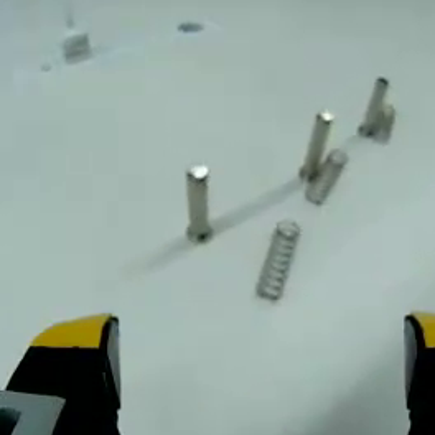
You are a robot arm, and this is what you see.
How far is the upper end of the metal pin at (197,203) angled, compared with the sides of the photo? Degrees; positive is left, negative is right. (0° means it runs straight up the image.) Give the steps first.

Ends: upper (196,165); lower (199,241)
Result: 3

